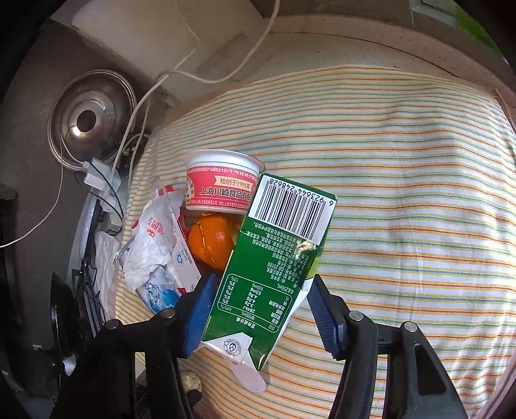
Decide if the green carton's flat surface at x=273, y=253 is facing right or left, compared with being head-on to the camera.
left
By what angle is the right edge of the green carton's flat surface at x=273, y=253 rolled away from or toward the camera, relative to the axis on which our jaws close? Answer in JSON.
{"direction": "toward", "degrees": 14}
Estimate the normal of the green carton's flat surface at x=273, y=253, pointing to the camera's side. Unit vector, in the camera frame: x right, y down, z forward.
x=-0.24, y=-0.15, z=-0.96
